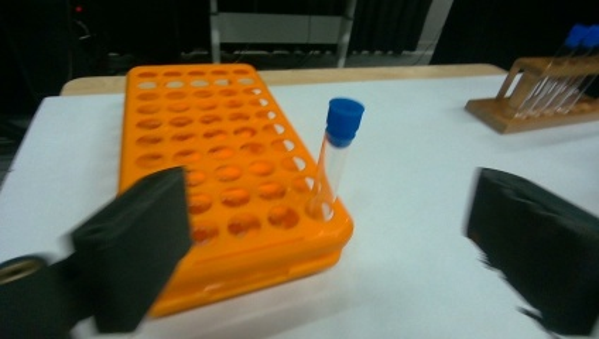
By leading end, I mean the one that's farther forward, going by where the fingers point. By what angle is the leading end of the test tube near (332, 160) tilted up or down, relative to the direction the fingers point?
62° down
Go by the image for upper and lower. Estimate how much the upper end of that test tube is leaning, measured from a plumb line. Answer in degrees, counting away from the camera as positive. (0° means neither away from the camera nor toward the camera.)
-7
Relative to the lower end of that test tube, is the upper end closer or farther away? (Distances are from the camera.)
Closer
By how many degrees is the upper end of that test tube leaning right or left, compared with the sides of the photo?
15° right
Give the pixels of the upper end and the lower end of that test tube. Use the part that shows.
(348, 99) and (317, 220)
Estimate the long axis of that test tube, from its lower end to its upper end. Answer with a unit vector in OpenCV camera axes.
(0.11, -0.69, -0.72)
